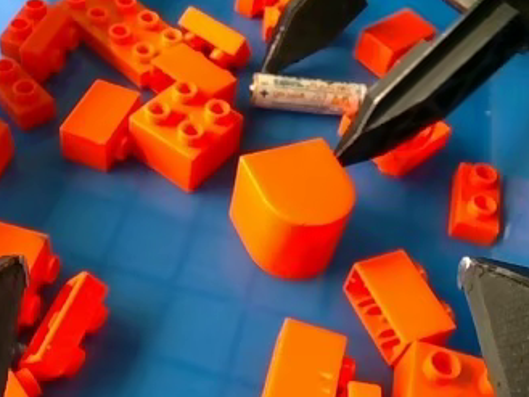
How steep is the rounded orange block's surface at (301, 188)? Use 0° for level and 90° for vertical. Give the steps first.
Normal (right, down, forward): (0.14, -0.61, -0.78)
Up: (0.17, -0.63, -0.76)
Result: 2 degrees.
